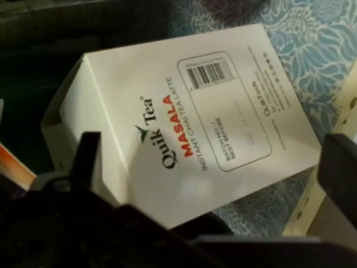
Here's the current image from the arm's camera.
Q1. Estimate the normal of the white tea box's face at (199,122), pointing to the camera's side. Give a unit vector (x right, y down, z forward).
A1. [0.44, -0.28, -0.85]

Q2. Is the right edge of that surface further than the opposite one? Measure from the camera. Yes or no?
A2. Yes

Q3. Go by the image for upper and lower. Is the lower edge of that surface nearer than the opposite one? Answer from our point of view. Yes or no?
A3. Yes

